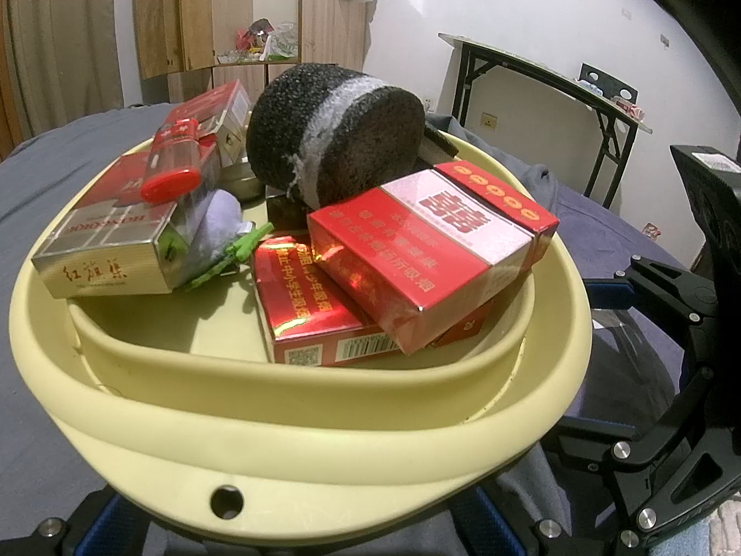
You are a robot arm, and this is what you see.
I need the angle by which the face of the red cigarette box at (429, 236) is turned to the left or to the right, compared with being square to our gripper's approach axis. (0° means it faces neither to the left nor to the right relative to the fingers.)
to the left by 5 deg

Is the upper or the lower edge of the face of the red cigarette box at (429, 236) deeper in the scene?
the upper edge

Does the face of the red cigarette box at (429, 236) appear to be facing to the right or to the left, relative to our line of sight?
to the right

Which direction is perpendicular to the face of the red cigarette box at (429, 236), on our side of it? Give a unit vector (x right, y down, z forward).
[0.12, -0.70, -0.71]

